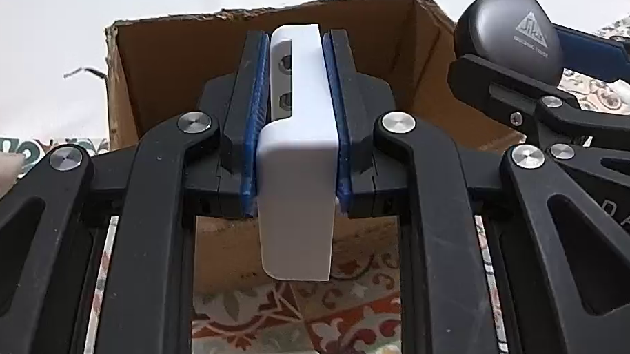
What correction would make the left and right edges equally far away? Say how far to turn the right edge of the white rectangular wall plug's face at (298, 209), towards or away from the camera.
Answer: turn it towards the camera by 2°
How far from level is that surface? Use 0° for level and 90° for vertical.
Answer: 78°
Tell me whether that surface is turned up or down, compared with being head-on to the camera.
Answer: down
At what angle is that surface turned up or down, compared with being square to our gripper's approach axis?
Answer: down by 2°
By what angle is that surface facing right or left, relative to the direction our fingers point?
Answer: 0°
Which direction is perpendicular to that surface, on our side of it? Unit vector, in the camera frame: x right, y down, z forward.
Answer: x=0.05, y=0.76, z=-0.64
